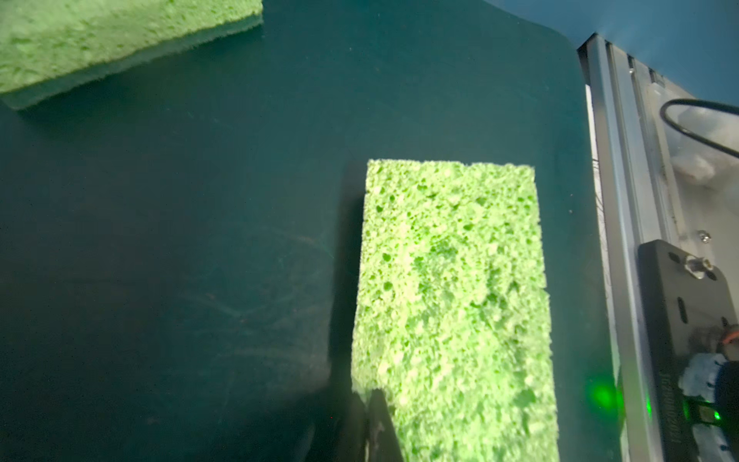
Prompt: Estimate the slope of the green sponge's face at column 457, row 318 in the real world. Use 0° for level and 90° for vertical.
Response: 15°

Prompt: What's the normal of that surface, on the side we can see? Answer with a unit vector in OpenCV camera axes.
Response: x=0.04, y=-0.38, z=-0.92

